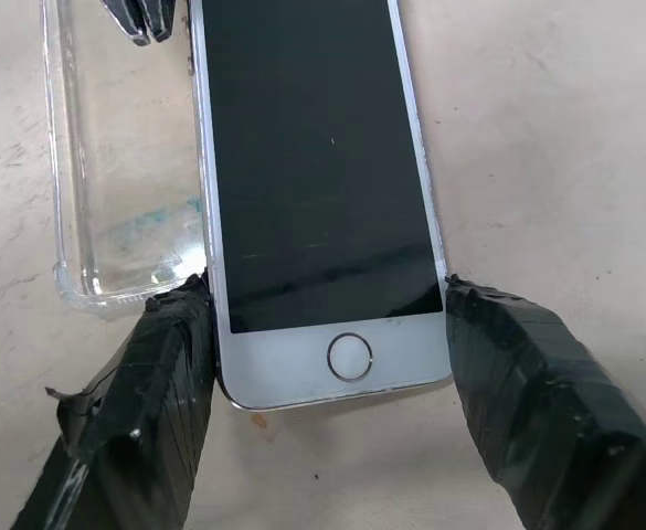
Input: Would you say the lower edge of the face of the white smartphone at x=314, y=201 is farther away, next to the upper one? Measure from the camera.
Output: No
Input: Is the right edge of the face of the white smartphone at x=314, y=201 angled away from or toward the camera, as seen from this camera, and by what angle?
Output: 16° away
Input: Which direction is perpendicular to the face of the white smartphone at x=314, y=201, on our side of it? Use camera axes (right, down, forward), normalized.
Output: (0.27, -0.23, -0.93)
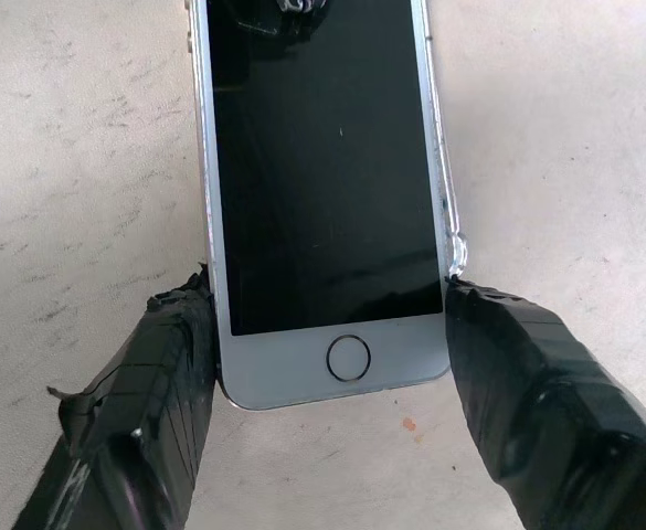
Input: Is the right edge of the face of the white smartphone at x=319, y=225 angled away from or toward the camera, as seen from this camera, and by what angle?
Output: 16° away
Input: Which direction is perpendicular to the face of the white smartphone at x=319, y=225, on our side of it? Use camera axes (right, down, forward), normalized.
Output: (0.27, -0.07, -0.96)
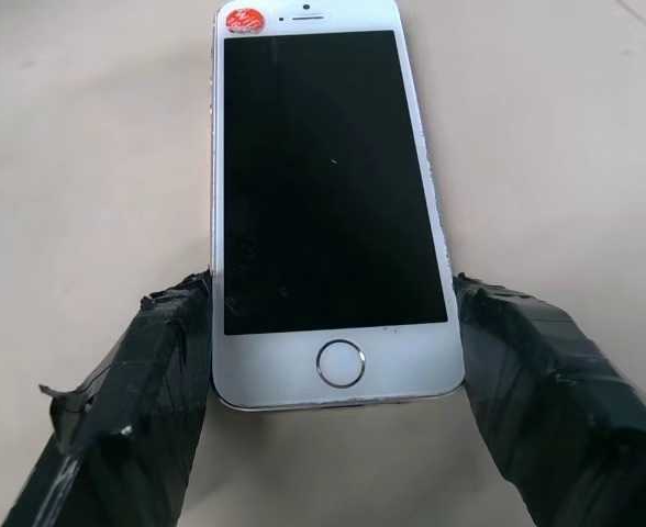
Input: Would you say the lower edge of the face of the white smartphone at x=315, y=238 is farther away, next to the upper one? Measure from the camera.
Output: No
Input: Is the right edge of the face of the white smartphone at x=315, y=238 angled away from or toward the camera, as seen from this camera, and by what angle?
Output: 4° away
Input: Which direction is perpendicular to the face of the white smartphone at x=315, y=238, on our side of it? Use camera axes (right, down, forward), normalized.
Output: (0.08, -0.35, -0.93)
